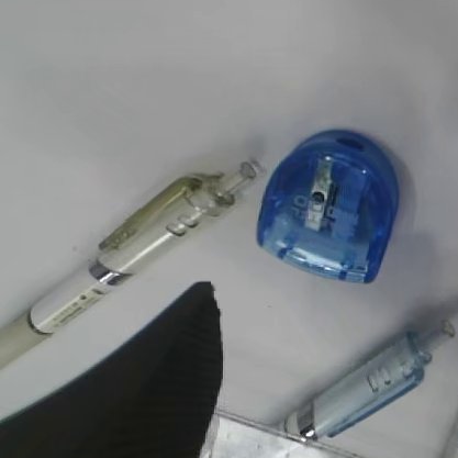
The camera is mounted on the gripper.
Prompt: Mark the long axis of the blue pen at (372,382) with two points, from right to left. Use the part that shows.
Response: (451,324) and (287,444)

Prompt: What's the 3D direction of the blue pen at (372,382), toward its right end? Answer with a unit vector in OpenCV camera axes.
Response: (0.64, -0.60, -0.48)

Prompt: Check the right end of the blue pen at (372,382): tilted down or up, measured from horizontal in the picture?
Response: up

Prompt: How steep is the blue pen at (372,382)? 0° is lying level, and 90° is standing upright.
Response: 3 degrees

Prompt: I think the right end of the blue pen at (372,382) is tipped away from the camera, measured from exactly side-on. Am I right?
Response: no

